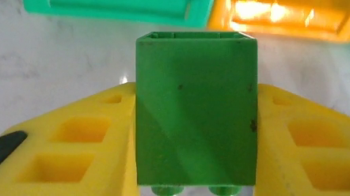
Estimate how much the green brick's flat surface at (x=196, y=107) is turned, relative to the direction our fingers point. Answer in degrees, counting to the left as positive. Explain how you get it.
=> Normal (right, down, forward): (-0.02, 0.22, -0.98)
Fingers: (0.06, -0.72, 0.69)
Result: -4
